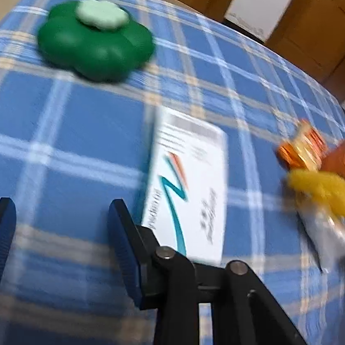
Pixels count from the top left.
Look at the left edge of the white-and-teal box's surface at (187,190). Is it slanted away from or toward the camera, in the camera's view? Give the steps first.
Normal (right, down, forward): (0.45, -0.41, -0.79)
Result: Toward.

